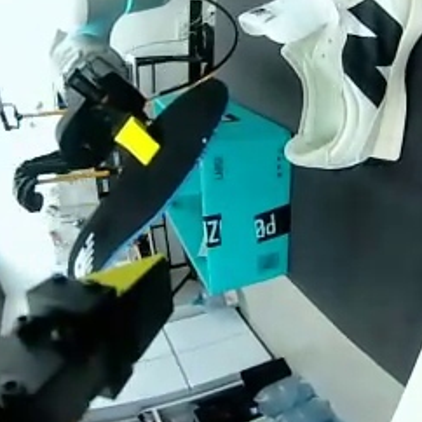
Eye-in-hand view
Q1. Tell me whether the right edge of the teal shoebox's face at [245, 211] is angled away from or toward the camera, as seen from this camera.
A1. Away

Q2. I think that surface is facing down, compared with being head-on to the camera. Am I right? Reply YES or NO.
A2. YES

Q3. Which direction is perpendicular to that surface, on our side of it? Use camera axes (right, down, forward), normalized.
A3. (0.34, 0.42, -0.84)

